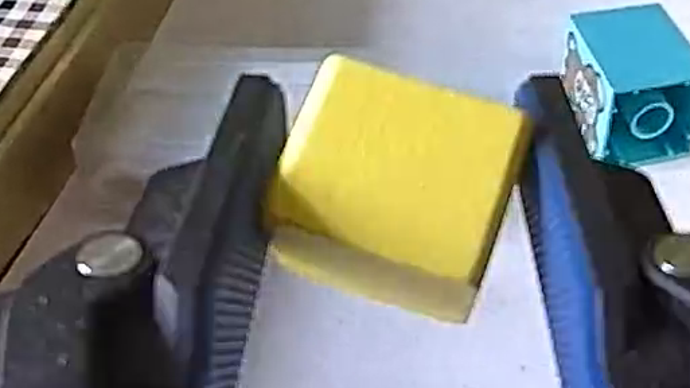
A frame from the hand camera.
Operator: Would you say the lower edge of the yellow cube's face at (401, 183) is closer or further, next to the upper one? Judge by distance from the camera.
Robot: Closer
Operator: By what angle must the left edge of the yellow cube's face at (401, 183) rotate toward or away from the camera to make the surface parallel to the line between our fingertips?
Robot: Turn it toward the camera by 2 degrees
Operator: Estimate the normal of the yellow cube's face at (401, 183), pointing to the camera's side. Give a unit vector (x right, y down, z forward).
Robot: [-0.08, -0.29, -0.96]
